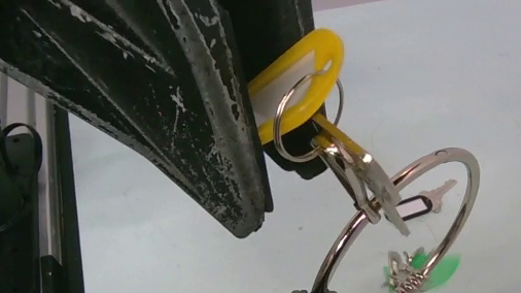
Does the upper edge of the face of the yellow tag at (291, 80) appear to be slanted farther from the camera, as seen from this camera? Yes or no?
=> Yes.
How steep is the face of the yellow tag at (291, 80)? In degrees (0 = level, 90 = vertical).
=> 37°.
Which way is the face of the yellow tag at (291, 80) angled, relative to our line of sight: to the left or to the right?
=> Left.
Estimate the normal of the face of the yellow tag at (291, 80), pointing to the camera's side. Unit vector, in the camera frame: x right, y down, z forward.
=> [-0.48, -0.24, -0.85]
